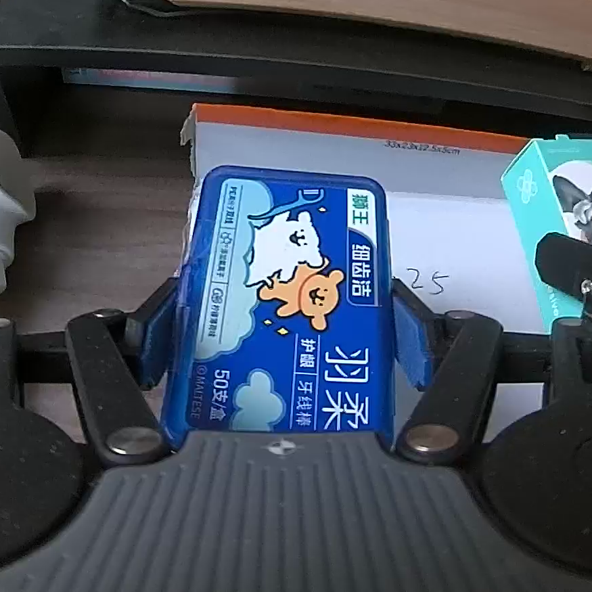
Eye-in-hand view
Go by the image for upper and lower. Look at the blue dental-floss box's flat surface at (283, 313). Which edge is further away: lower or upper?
The upper edge
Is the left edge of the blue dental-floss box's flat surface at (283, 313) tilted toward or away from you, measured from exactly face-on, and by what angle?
3° toward me
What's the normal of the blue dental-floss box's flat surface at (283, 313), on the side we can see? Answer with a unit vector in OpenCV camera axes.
[0.08, -0.41, -0.91]
